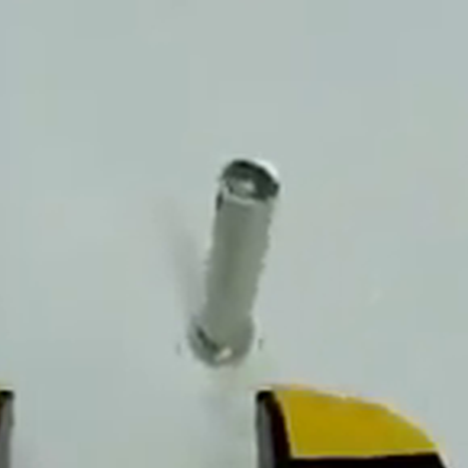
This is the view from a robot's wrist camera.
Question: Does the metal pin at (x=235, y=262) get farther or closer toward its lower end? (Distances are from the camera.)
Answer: Farther.

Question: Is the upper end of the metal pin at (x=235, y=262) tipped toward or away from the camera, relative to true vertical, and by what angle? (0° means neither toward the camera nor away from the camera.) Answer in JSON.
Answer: {"direction": "none", "degrees": 0}

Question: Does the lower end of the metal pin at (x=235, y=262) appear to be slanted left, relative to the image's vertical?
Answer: Yes.

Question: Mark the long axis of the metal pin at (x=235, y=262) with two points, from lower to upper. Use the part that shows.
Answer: (x=215, y=363) and (x=253, y=161)

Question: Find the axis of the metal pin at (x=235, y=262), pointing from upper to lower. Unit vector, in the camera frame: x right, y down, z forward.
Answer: [-0.10, 0.65, 0.76]

